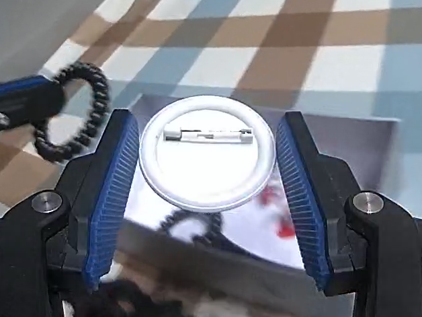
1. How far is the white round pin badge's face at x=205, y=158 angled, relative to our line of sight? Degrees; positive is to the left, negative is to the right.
1
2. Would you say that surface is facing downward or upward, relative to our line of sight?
Up.
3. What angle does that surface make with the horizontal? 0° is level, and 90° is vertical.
25°.
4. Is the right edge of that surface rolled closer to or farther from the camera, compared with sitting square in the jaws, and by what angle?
0°.
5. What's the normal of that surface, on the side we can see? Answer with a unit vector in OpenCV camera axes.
[0.00, -0.43, -0.90]
